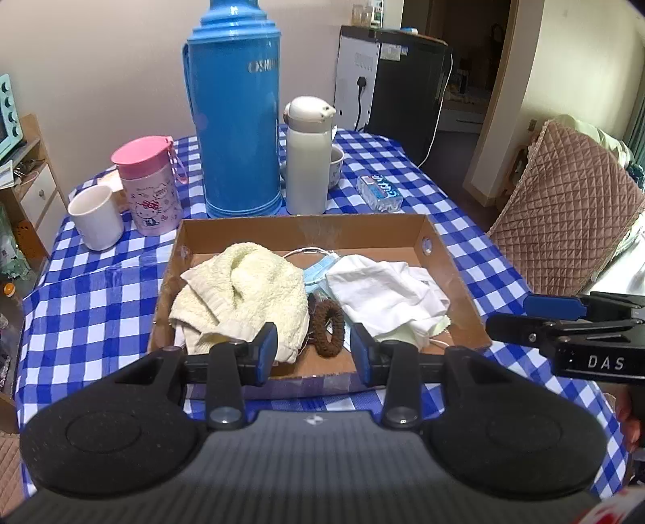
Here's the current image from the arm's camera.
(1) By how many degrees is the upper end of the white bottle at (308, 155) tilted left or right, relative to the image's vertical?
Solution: 4 degrees right.
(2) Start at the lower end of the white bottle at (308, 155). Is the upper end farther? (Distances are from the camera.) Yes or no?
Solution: No.
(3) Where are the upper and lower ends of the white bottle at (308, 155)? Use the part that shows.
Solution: (313, 96) and (304, 215)
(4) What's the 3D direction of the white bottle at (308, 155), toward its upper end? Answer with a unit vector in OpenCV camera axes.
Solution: (0.09, -0.68, -0.73)
